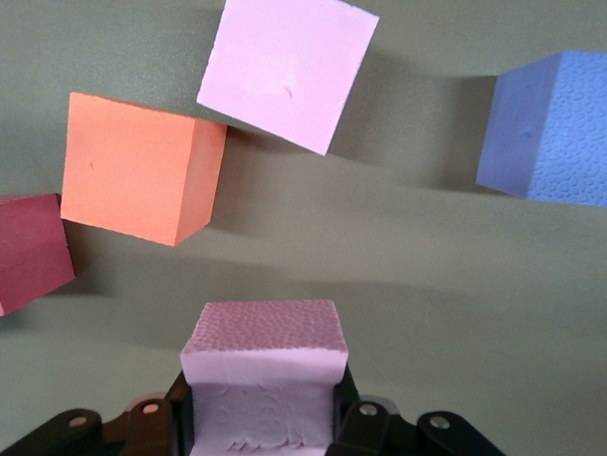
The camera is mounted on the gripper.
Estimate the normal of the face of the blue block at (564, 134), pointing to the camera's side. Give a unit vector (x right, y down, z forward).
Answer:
(-0.08, 0.21, -0.97)
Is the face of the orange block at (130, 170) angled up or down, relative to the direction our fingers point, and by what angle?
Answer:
9 degrees down
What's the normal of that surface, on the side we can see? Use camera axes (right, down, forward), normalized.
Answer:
(-0.06, 0.21, -0.98)
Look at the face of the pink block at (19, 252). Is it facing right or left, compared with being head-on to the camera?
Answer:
right
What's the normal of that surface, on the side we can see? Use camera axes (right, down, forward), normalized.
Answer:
(0.99, -0.06, -0.11)
